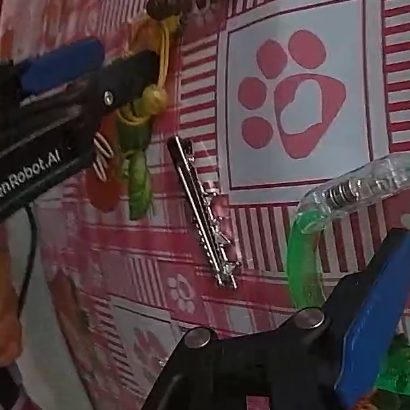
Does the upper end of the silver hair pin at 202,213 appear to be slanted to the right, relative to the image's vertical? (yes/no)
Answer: No
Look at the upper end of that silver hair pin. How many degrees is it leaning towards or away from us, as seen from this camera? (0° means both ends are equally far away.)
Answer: 8° away from us
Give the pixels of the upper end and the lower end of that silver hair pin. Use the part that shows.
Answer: 177,135 and 235,288
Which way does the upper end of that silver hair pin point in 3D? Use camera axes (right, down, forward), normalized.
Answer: x=-0.36, y=-0.92, z=0.14
